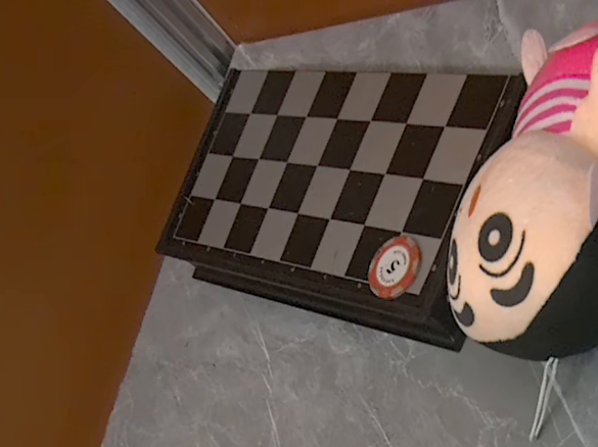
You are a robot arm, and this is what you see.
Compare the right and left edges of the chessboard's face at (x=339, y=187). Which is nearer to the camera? the right edge
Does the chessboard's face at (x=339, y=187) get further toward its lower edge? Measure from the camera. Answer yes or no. no
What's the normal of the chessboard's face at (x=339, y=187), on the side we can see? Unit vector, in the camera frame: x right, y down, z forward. x=-0.67, y=-0.52, z=-0.53
